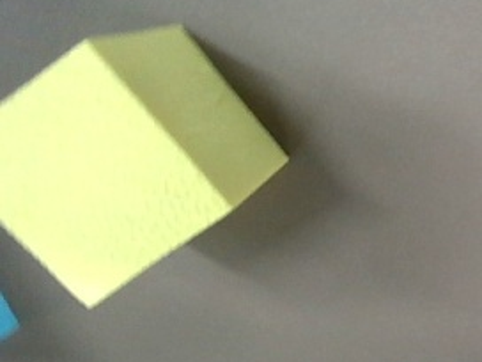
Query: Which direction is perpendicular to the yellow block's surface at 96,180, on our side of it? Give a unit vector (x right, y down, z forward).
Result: x=-0.34, y=0.27, z=-0.90
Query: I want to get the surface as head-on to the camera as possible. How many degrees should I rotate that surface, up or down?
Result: turn it up by 18°
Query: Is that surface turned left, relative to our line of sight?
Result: yes
